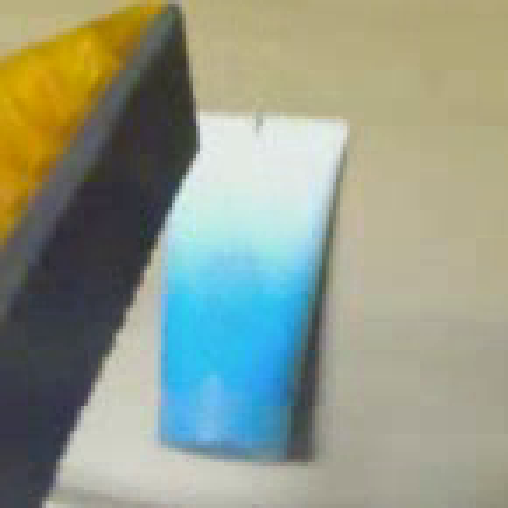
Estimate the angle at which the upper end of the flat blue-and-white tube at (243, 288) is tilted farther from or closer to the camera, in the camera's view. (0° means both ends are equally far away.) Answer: 25° farther from the camera
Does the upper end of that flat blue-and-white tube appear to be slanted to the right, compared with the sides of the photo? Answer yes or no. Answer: Yes
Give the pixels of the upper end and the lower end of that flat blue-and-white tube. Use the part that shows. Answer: (273, 111) and (218, 459)
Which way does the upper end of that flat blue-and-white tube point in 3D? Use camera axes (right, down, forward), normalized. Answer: [0.14, -0.89, 0.44]
